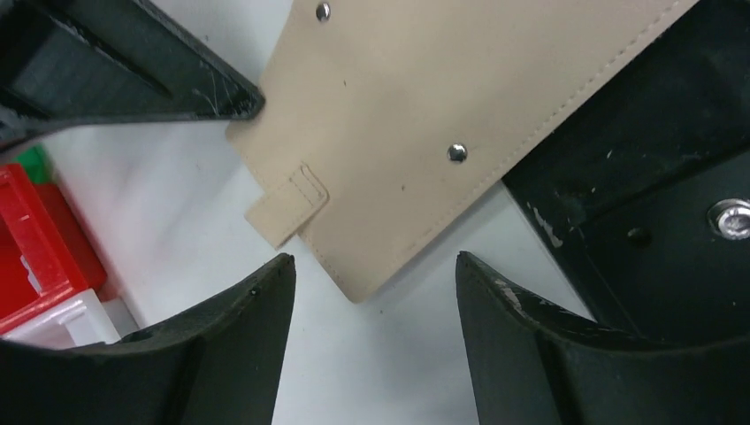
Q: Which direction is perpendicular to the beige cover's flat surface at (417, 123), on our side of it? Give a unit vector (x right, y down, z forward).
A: x=-0.54, y=0.24, z=-0.81
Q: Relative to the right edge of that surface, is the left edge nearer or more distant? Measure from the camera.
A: More distant.
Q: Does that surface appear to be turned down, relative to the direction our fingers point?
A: No.
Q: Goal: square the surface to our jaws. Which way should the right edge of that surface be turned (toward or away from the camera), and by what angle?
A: Turn it 32° away from the camera.
